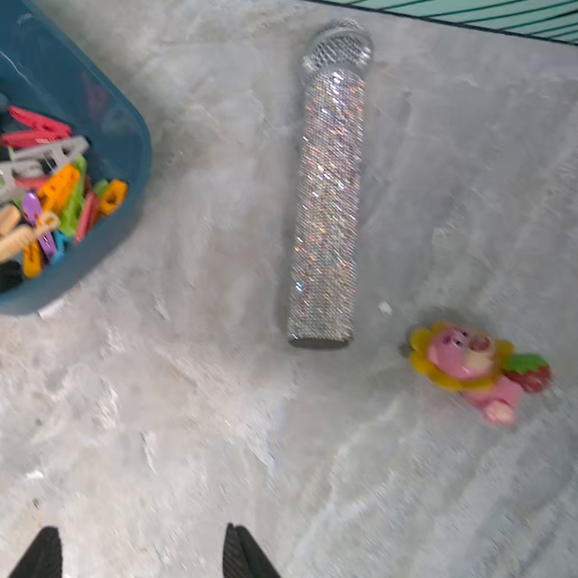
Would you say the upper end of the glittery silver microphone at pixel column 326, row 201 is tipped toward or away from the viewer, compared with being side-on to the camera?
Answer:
away
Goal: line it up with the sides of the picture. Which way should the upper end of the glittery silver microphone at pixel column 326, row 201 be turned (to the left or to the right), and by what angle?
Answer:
turn it left by 4 deg
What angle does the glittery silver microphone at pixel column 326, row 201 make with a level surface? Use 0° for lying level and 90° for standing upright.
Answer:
2 deg
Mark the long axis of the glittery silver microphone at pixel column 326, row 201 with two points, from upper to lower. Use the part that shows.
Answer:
column 339, row 20 and column 316, row 348
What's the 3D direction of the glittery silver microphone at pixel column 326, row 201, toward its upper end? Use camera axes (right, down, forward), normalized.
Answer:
[0.06, -0.95, 0.31]
